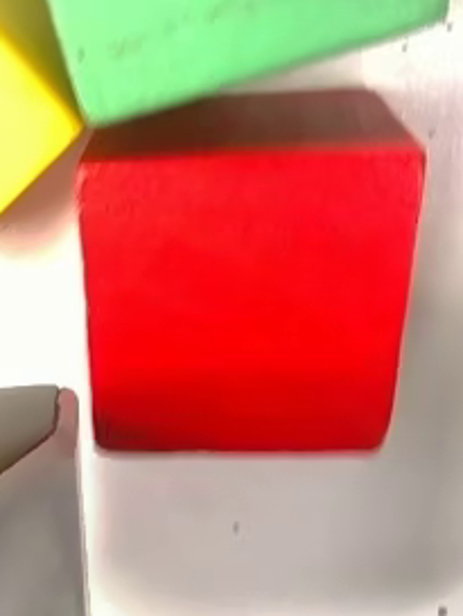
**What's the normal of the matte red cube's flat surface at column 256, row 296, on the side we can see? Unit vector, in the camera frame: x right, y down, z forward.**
(0.01, 0.34, -0.94)

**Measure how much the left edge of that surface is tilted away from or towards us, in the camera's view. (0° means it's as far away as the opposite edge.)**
2° towards us

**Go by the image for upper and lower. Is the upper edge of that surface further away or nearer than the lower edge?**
nearer

